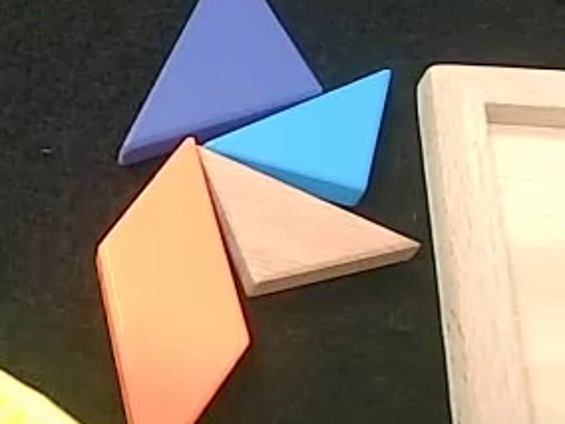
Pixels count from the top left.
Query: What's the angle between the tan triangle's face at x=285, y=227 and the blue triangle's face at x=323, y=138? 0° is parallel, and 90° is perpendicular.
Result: 3°
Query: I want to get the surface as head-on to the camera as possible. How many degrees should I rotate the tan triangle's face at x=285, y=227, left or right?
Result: turn it left by 17°
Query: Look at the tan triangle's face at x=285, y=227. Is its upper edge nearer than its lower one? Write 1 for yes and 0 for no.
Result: 0
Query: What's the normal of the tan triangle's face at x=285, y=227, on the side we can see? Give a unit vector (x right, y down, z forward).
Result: x=0.26, y=-0.46, z=-0.85
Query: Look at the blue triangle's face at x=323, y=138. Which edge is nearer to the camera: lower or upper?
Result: lower
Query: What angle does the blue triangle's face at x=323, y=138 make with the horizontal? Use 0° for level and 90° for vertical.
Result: 1°
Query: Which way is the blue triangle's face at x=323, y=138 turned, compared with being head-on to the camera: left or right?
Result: right
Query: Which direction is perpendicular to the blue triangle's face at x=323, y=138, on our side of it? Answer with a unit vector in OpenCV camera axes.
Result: x=0.21, y=-0.49, z=-0.85
